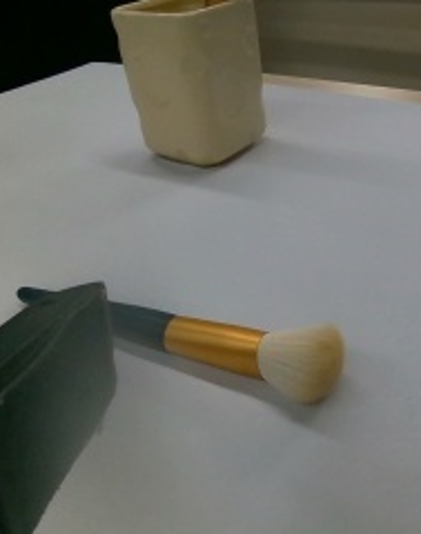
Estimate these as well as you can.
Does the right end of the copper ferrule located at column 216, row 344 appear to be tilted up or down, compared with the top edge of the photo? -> Down
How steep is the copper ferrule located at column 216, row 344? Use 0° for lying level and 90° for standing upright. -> 2 degrees
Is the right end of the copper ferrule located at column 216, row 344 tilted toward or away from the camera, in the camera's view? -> Toward
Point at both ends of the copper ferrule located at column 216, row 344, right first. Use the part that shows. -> column 265, row 357 and column 166, row 331
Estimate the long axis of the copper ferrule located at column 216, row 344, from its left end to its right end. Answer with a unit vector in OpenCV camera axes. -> (0.83, 0.16, -0.53)
